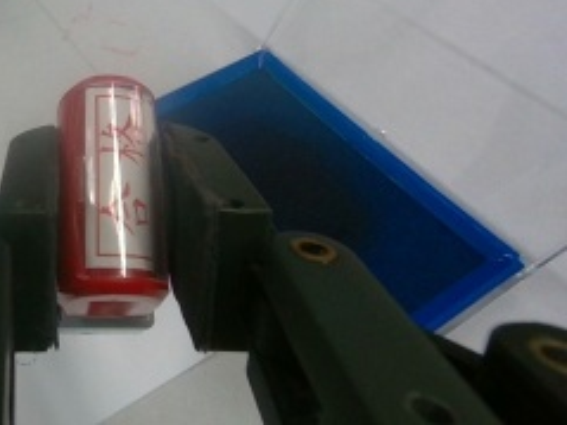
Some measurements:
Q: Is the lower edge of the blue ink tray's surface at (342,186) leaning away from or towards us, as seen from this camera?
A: Towards.
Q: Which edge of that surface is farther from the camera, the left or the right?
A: Right.
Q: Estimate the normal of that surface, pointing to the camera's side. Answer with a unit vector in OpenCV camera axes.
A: (0.25, -0.50, -0.83)
